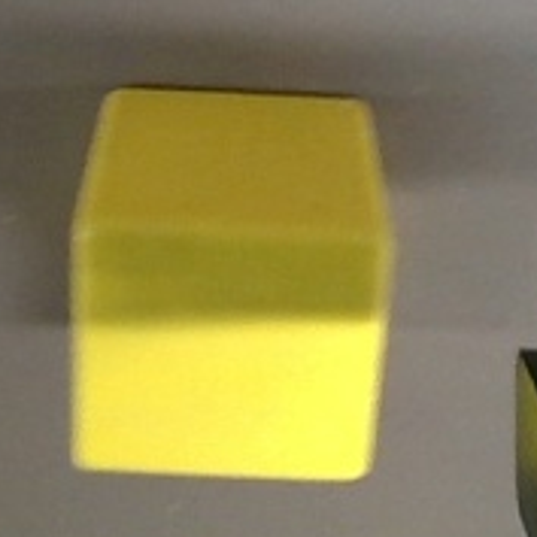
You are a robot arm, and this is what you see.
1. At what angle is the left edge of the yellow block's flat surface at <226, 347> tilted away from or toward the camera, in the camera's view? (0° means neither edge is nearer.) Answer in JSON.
{"direction": "away", "degrees": 3}
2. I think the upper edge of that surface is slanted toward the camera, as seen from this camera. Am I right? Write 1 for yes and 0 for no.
1
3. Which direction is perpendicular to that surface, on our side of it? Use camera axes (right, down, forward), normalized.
x=-0.01, y=0.52, z=-0.85
